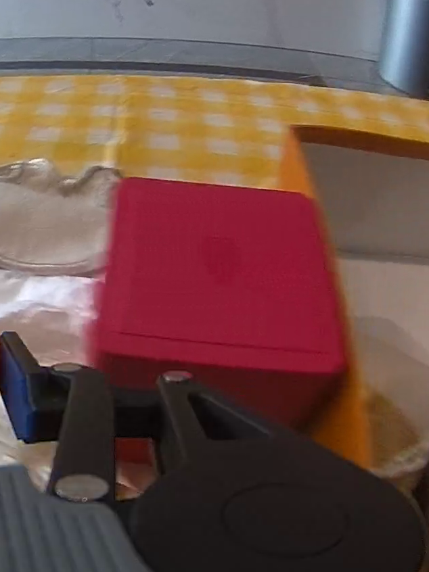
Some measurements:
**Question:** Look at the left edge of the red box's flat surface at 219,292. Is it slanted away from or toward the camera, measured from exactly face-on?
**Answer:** Toward the camera.

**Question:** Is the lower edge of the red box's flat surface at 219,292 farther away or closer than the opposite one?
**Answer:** Closer.

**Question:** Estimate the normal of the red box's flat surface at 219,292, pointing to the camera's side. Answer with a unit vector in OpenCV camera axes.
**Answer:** [0.18, -0.64, -0.75]

